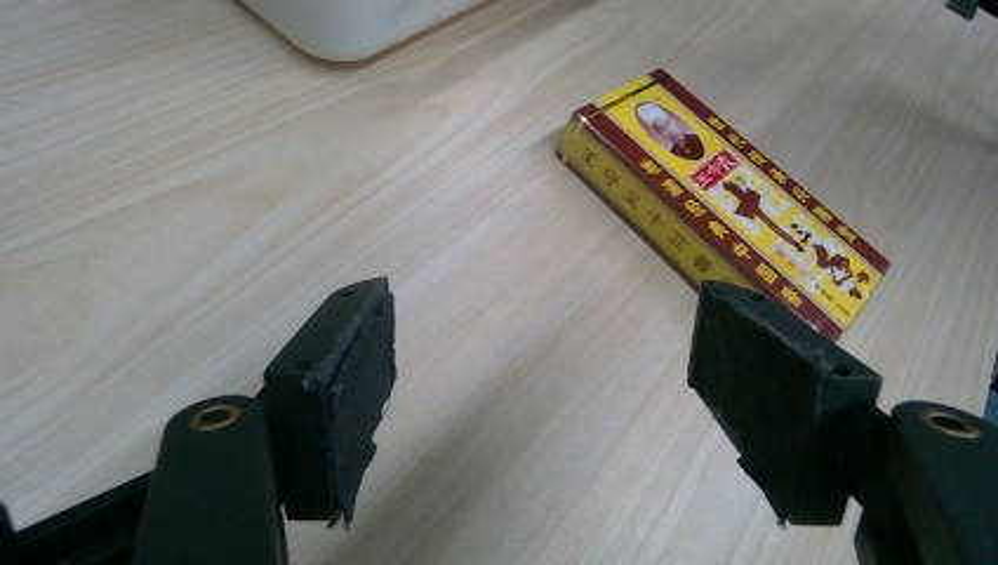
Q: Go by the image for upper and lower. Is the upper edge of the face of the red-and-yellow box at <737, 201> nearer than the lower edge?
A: no
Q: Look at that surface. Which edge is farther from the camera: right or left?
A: right
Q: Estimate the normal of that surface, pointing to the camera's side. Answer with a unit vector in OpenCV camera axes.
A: (0.23, -0.50, -0.84)
